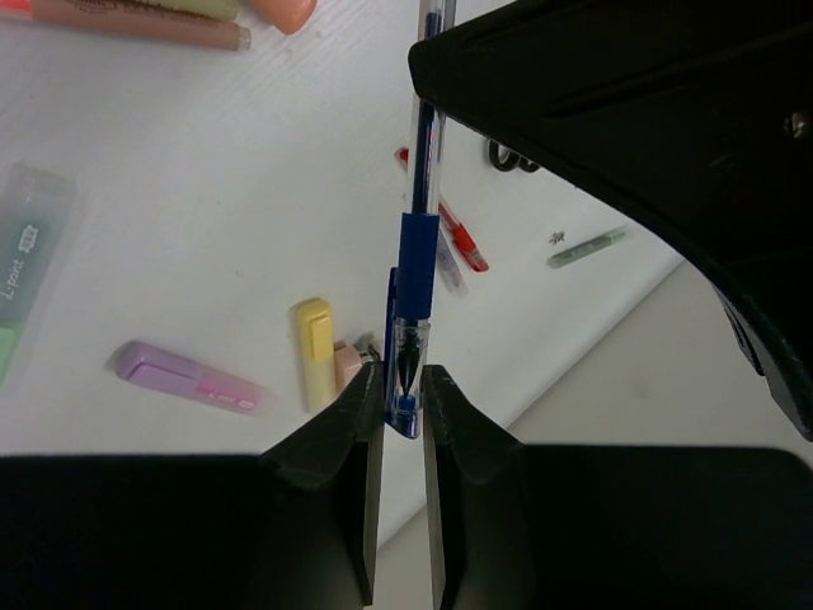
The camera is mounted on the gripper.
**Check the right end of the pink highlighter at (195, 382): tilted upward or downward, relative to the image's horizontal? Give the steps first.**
Ends: right (267, 404); left (118, 358)
Result: Down.

